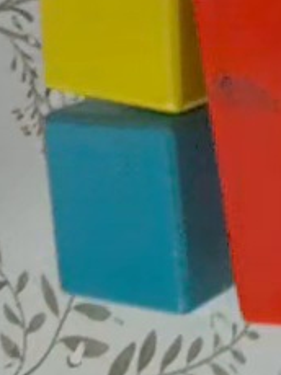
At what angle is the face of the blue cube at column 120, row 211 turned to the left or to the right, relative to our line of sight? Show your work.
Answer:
Normal (right, down, forward): [-0.69, 0.28, -0.67]
Result: left by 47 deg
